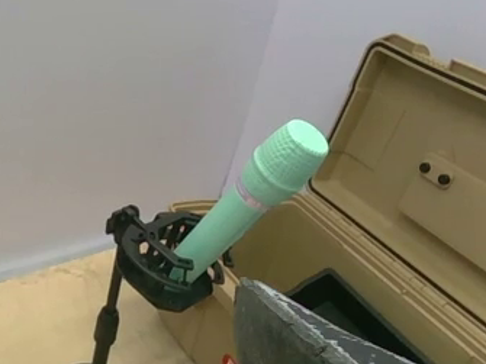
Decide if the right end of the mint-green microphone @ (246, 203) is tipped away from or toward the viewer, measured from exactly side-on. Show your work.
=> Ends: right (319, 131); left (176, 272)
Axis, left to right (right, down, forward): x=0.58, y=-0.61, z=-0.55
Result: toward
